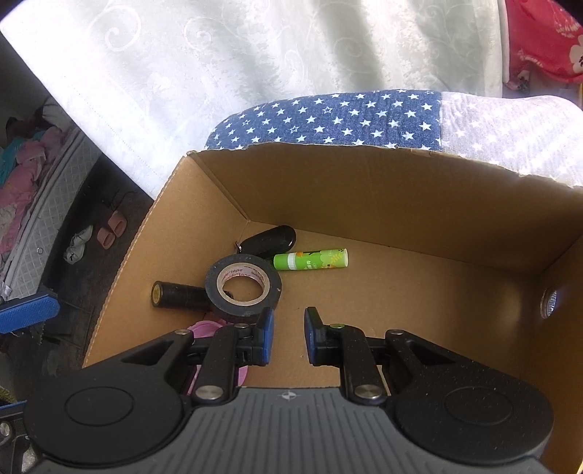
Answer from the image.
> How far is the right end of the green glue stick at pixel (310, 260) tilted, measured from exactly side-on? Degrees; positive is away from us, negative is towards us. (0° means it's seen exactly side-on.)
-15
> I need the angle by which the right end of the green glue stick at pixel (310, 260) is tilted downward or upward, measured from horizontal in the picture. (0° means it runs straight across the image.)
5° up
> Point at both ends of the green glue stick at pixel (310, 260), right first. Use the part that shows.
(348, 257) and (272, 264)
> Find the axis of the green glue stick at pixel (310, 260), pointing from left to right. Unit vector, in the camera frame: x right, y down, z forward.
x=0.94, y=-0.11, z=-0.31
